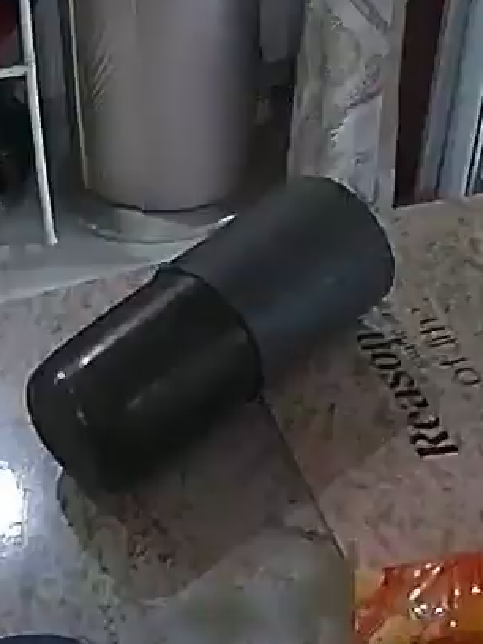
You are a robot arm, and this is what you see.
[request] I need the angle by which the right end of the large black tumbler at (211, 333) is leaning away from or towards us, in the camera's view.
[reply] away from us by 26 degrees
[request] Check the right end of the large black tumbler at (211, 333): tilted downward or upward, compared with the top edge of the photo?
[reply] upward
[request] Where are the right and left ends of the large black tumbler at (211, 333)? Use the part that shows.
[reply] (375, 212) and (52, 459)
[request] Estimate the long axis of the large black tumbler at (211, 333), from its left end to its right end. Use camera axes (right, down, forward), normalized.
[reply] x=0.71, y=-0.54, z=0.45
